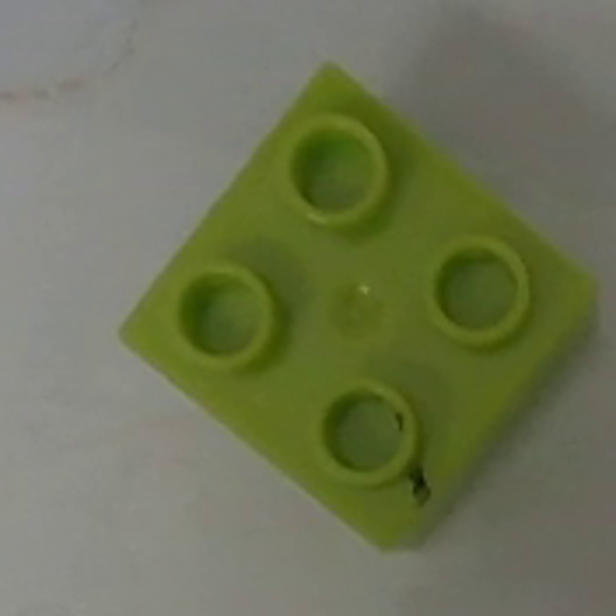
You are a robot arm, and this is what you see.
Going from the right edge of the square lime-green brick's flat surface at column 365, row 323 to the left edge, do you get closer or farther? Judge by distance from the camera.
farther
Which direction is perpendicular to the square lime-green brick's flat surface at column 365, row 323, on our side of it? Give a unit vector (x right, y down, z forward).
[-0.20, -0.14, -0.97]
